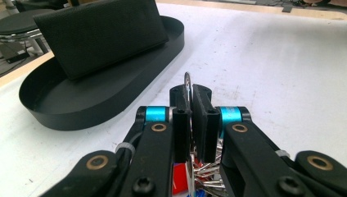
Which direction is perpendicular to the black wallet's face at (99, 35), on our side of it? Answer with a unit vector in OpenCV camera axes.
(0.51, 0.16, -0.84)
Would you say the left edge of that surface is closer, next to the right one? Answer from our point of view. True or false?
true
